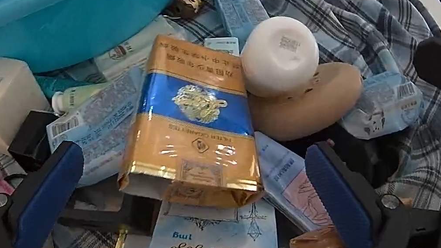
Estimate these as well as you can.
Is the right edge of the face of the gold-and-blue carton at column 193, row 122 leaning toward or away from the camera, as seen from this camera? Away
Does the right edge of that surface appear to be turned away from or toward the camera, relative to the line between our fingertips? Away
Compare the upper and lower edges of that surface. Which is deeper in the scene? Upper
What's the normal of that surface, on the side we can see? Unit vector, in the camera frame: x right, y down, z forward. [0.39, -0.57, -0.72]
